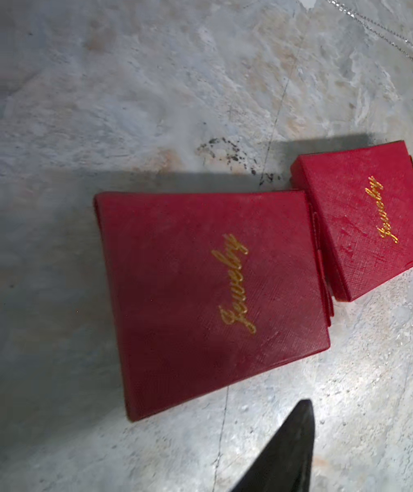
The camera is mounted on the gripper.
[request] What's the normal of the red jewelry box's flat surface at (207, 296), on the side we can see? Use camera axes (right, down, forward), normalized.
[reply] [0.04, -0.12, -0.99]
